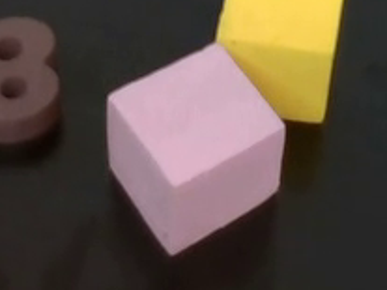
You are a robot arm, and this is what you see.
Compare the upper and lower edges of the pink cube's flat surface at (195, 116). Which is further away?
the upper edge

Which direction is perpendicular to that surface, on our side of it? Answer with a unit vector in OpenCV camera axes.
[0.06, -0.58, -0.81]

